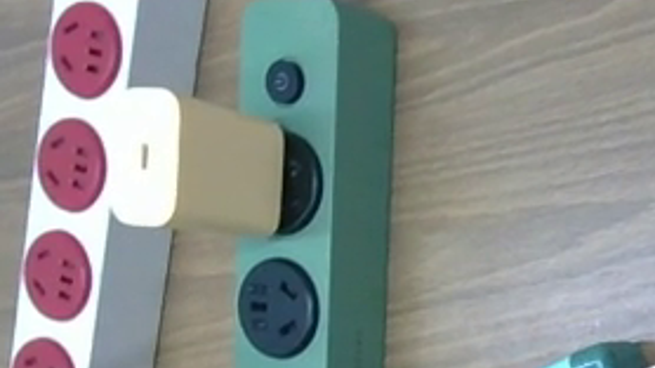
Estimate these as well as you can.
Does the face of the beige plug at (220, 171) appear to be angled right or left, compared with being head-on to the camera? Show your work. Normal (right, down, forward): (0.73, 0.04, -0.68)
Result: right
